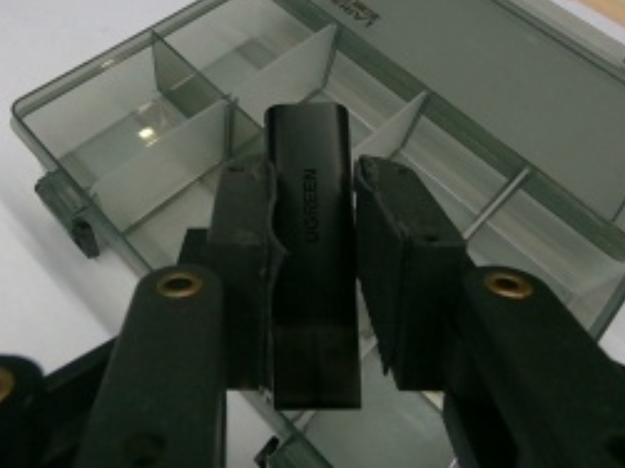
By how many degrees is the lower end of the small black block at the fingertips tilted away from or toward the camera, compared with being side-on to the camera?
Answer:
toward by 18°
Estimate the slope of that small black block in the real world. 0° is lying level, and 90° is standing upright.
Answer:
8°
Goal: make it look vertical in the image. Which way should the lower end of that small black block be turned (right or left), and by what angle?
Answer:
turn it left by 1°
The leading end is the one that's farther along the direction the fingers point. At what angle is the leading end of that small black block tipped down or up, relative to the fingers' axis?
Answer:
up by 48°
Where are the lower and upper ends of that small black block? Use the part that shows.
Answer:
(x=318, y=410) and (x=311, y=104)
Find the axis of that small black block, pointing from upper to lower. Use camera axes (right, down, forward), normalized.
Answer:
(0.01, 0.95, -0.31)
